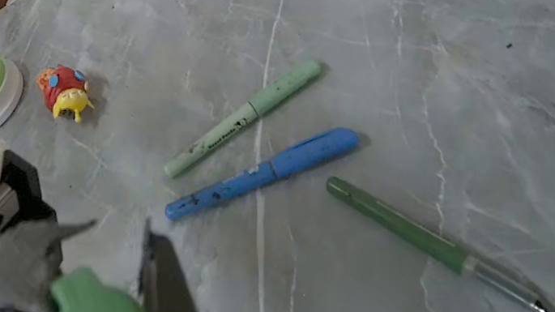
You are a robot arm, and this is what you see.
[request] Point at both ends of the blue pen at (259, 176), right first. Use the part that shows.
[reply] (356, 133) and (167, 216)
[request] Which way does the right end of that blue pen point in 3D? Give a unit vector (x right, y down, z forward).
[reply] x=0.91, y=-0.42, z=-0.01
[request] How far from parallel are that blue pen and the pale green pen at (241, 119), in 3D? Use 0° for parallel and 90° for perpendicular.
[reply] 13°
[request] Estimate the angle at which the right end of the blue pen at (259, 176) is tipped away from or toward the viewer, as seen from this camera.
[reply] Toward by 3°
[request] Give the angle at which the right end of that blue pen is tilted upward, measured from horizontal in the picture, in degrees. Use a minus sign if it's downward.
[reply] 24
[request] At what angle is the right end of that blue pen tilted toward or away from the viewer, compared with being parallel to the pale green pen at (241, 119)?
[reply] Toward by 7°
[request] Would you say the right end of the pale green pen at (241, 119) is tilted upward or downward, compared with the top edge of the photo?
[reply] Up
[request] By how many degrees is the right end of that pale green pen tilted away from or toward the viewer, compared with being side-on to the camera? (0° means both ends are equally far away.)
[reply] Away by 6°
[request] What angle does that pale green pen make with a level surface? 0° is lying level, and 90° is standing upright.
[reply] 1°
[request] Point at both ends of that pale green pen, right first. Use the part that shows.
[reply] (318, 62) and (166, 174)
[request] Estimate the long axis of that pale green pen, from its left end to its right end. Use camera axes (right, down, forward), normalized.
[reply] x=0.81, y=-0.58, z=0.11
